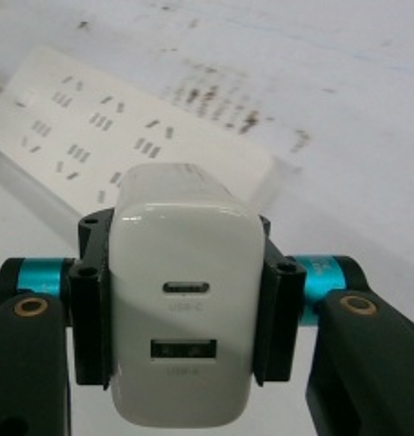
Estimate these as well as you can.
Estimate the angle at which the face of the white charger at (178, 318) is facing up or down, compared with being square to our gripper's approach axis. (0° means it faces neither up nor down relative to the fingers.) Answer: 3° up
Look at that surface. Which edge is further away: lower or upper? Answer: lower
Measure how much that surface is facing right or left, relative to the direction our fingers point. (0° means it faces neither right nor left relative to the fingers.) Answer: 1° left
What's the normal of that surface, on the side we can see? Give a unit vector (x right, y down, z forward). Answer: x=0.17, y=0.25, z=-0.95
